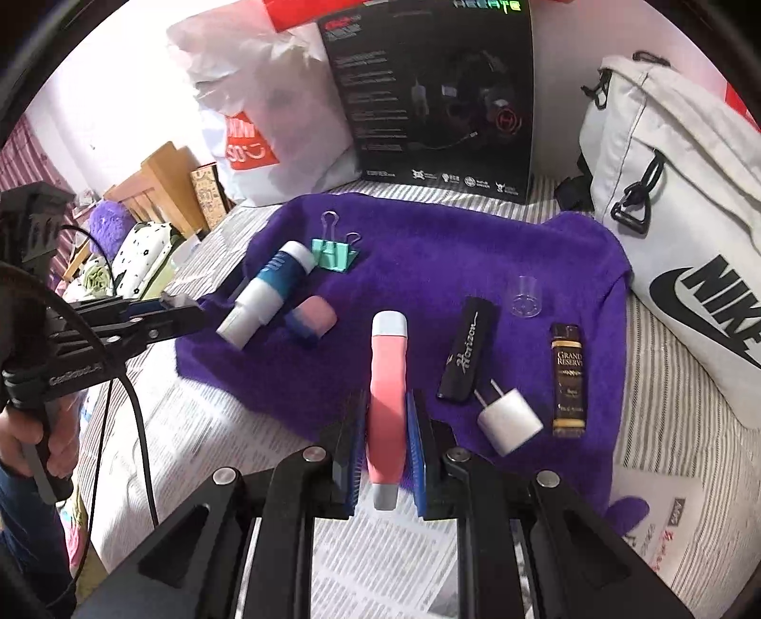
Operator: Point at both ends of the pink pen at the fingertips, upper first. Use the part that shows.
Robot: x=390, y=311 and x=385, y=510
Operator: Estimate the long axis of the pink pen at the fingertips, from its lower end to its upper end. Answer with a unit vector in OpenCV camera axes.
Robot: [0.04, -0.90, 0.44]
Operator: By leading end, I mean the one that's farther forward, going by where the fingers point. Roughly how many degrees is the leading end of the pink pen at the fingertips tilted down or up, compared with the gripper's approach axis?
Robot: Up by 52 deg.
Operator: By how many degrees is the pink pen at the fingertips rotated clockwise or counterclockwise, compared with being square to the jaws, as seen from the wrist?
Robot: Clockwise by 2 deg.
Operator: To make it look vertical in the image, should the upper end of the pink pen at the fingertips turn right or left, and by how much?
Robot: Turn it left by 1 deg.
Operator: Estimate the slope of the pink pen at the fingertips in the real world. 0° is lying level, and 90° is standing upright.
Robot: 8 deg.
